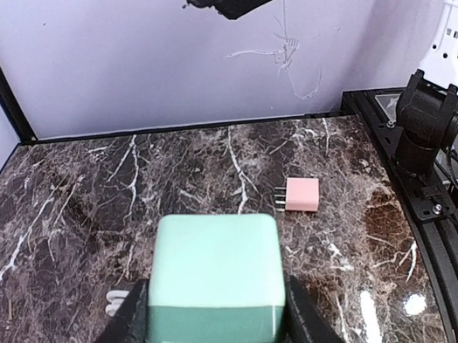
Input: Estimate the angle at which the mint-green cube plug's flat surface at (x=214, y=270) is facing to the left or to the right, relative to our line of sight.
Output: left by 2 degrees
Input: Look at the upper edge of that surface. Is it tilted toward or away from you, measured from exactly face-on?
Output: away
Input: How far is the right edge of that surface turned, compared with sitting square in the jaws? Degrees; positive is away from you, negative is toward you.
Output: -1
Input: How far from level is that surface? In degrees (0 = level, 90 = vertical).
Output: 7 degrees
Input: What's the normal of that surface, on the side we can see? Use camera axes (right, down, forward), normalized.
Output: (0.00, -0.63, -0.77)
